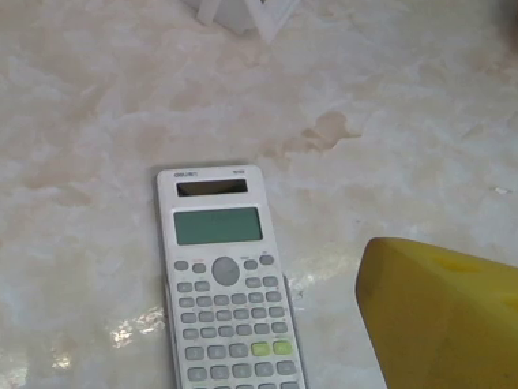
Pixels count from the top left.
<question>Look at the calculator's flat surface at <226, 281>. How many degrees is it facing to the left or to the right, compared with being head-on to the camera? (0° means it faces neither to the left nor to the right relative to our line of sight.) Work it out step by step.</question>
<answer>Normal (right, down, forward): (0.27, -0.26, -0.93)
Result: Right by 13°</answer>
